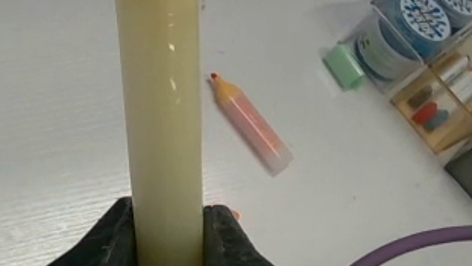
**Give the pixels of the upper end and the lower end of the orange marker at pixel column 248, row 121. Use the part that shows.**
column 210, row 75 and column 286, row 167

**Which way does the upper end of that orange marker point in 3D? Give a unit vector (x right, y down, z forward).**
x=-0.63, y=-0.77, z=0.13

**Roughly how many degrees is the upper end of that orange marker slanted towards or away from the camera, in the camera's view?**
Away from the camera by 8 deg

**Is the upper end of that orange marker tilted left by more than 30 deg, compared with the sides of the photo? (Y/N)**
Y

